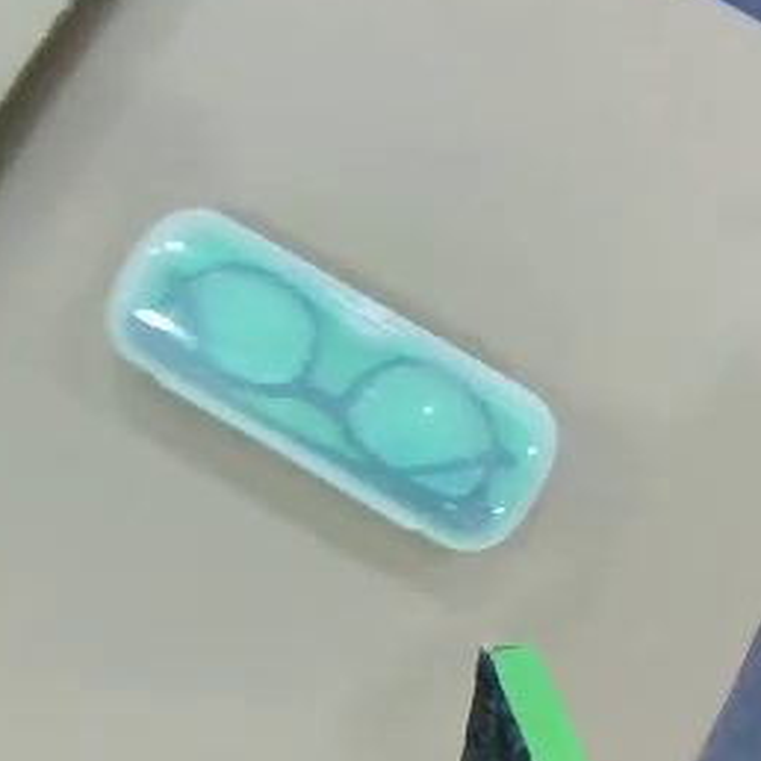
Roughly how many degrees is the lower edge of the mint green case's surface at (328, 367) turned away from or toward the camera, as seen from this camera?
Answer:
15° toward the camera.
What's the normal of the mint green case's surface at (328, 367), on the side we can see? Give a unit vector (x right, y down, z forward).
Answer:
x=0.07, y=-0.25, z=-0.97
